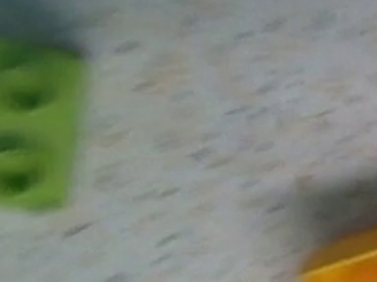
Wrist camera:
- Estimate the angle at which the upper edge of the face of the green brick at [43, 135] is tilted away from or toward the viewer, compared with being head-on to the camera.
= toward by 7 degrees
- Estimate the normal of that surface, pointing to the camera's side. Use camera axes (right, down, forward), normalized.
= x=0.08, y=0.13, z=-0.99
